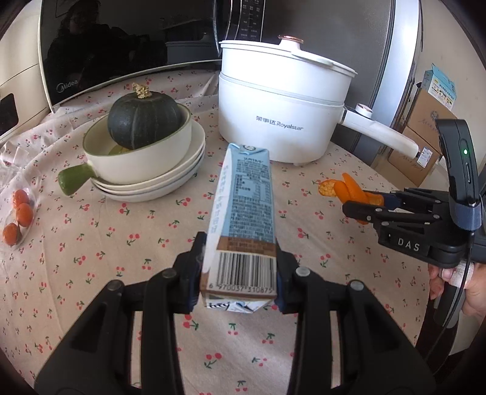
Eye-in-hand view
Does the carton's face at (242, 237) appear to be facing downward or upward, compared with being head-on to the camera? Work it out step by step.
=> Normal (right, down, forward): (0.19, -0.65, -0.74)
Result: up
